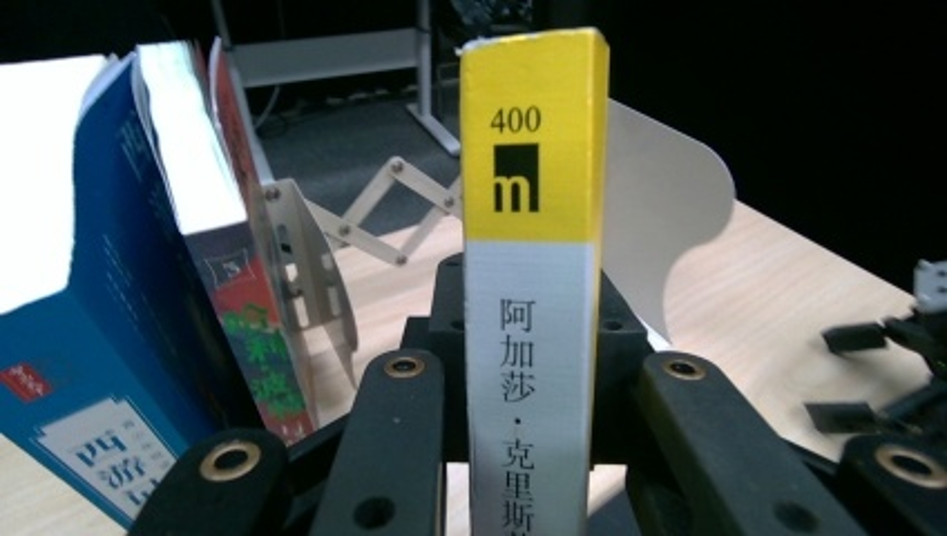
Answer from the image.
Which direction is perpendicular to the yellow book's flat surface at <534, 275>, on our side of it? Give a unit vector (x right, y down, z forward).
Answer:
x=-0.22, y=0.25, z=-0.94
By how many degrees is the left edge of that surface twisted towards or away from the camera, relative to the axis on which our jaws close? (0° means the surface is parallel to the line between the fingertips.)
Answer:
away by 13 degrees
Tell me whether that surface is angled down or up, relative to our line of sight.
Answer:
down
